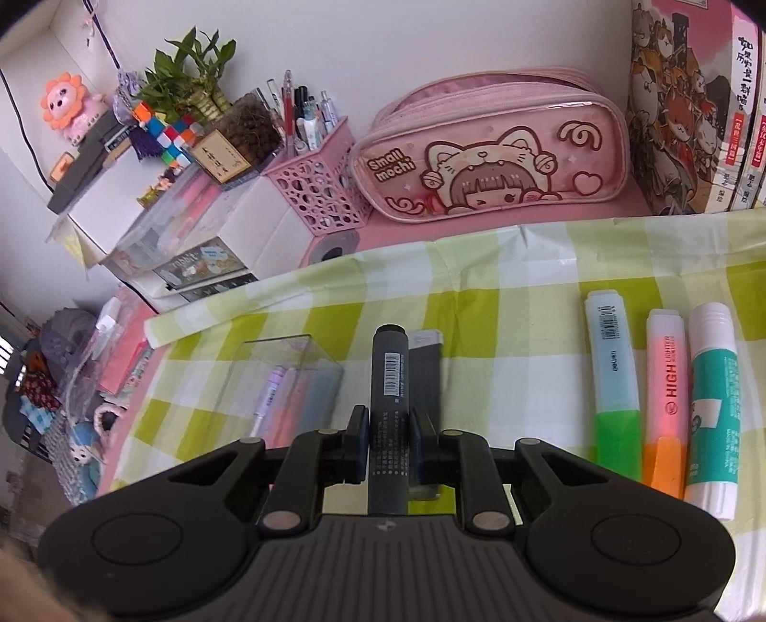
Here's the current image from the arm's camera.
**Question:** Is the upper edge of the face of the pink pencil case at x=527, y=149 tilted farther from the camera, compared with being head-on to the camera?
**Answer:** No

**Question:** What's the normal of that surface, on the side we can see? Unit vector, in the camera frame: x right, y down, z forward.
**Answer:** x=-0.19, y=0.76, z=-0.62

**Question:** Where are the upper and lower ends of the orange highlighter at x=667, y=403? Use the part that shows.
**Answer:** x=662, y=308 and x=659, y=497

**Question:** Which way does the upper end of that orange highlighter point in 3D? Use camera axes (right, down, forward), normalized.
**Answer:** x=0.34, y=-0.80, z=0.49

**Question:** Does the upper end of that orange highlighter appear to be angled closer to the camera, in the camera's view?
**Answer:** No

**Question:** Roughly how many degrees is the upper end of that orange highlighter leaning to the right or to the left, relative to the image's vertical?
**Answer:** To the right by 1°

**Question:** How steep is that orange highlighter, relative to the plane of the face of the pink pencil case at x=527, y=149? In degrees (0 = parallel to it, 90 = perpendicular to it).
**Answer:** 79°

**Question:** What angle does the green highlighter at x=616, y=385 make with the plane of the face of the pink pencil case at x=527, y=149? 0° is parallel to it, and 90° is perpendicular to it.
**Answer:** 85°

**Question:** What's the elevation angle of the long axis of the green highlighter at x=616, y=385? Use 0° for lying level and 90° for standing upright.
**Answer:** 0°

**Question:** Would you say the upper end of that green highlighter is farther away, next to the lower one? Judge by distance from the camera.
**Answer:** Yes

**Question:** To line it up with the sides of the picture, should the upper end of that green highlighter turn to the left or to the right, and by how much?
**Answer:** Turn it to the right by 4°

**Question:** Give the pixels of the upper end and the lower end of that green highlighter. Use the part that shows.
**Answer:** x=603, y=288 and x=618, y=483

